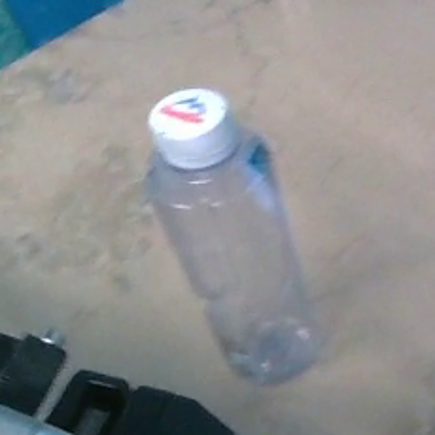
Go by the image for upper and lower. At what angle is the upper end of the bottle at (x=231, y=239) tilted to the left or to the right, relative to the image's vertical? left by 20 deg
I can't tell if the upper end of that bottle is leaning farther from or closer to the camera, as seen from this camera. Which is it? closer
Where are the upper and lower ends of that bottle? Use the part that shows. (x=179, y=91) and (x=282, y=381)
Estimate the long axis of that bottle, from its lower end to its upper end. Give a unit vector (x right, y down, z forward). x=-0.25, y=-0.72, z=-0.64
